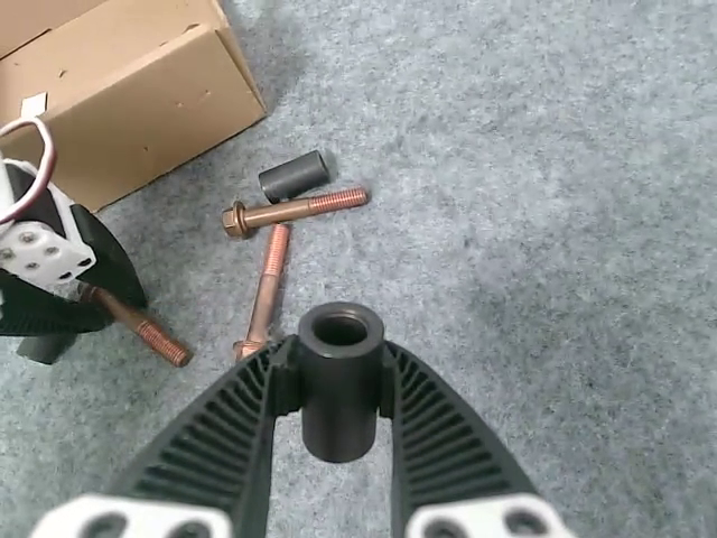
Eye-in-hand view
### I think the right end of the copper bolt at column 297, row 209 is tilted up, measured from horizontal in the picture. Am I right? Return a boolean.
True

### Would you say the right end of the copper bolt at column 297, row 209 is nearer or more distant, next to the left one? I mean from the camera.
Nearer

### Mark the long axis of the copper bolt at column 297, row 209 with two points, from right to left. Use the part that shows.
column 368, row 194 and column 223, row 224

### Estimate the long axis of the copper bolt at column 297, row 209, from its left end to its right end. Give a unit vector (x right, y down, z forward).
(0.98, -0.20, -0.08)

